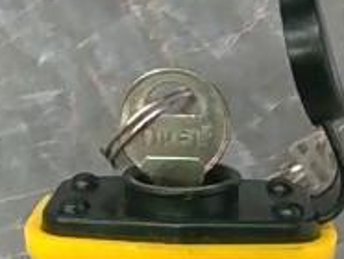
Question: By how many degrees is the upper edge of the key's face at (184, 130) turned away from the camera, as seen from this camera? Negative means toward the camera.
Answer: 0

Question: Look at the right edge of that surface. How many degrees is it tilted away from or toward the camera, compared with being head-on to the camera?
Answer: 1 degree toward the camera

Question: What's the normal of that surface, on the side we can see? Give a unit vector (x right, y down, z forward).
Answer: [-0.03, 0.00, -1.00]

